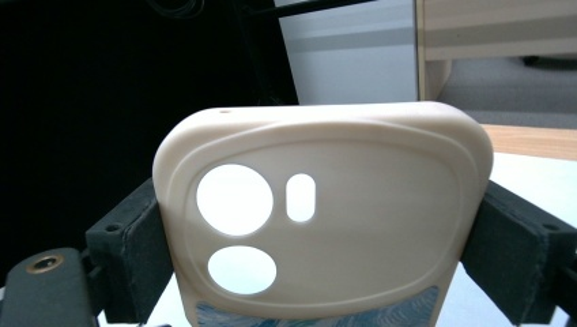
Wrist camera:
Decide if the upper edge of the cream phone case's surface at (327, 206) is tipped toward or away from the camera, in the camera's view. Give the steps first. Normal (right, down, forward): [-0.01, 0.36, -0.93]
Result: toward the camera
